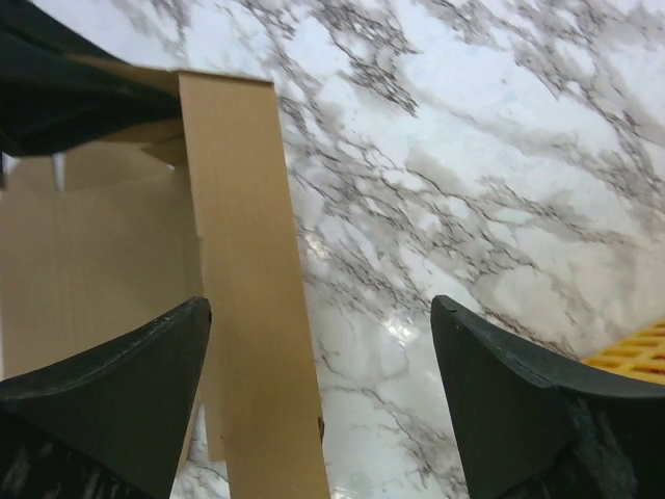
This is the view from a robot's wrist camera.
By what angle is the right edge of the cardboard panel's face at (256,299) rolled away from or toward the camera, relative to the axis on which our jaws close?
31 deg away from the camera

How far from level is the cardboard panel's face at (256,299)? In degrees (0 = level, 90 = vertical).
30 deg

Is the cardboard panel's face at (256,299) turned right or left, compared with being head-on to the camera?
right

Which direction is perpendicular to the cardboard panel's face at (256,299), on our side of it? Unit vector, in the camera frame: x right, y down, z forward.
(0.51, -0.21, -0.84)

